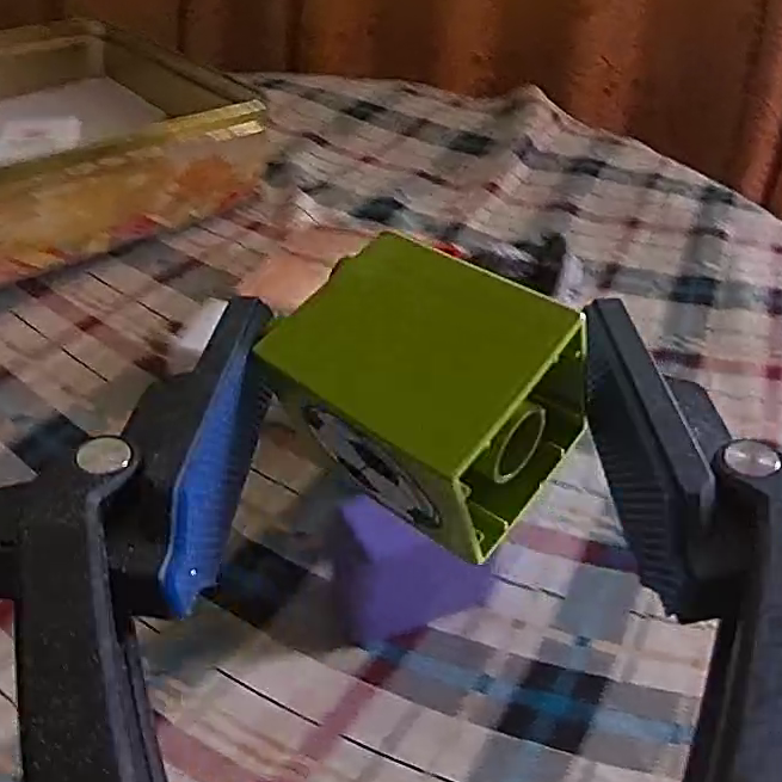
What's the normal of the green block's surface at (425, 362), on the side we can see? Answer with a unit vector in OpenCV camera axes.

(-0.19, -0.56, -0.81)

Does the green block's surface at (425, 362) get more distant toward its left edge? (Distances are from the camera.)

Yes.

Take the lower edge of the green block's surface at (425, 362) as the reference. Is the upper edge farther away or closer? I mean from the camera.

Farther away.

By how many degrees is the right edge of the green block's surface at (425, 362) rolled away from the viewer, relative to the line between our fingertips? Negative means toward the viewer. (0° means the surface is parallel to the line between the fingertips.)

-9

